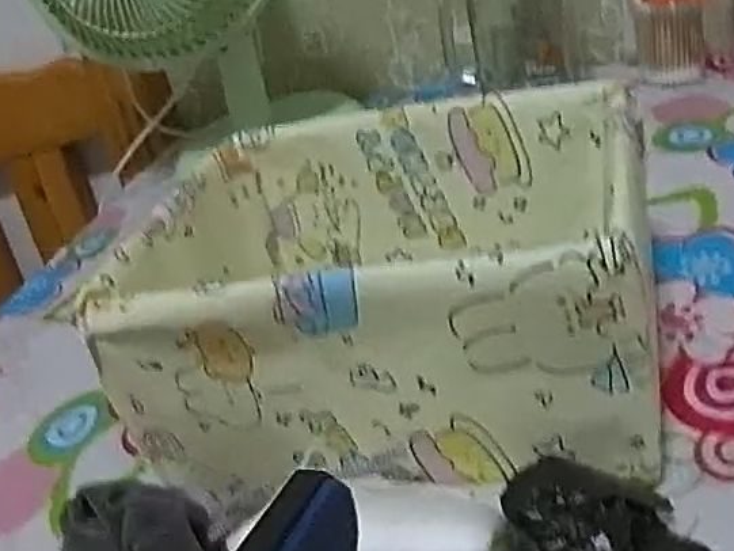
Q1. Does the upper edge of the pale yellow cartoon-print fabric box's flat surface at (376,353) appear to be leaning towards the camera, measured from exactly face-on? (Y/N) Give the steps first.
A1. Normal (right, down, forward): x=-0.22, y=0.49, z=-0.84
Result: Y

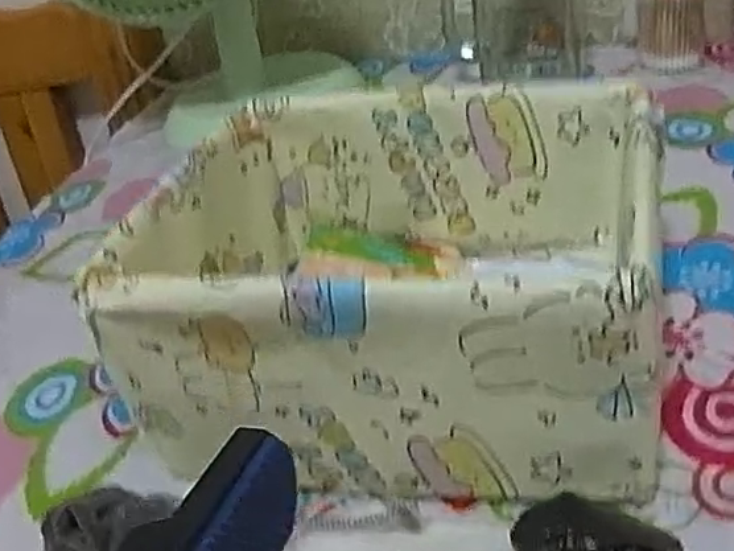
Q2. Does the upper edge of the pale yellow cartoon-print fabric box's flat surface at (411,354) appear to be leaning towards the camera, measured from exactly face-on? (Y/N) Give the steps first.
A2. Normal (right, down, forward): x=-0.26, y=0.57, z=-0.78
Result: Y

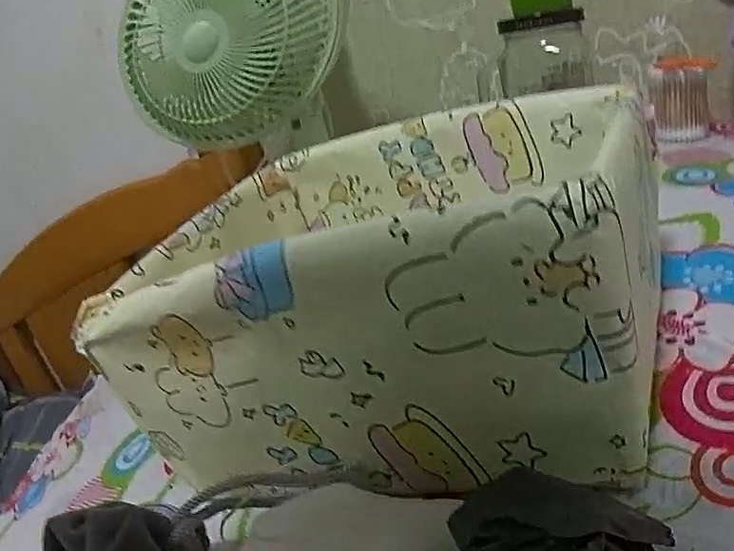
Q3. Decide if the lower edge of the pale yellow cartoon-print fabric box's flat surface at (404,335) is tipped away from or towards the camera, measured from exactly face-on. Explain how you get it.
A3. Normal (right, down, forward): x=-0.38, y=0.47, z=-0.80
Result: Away from the camera.

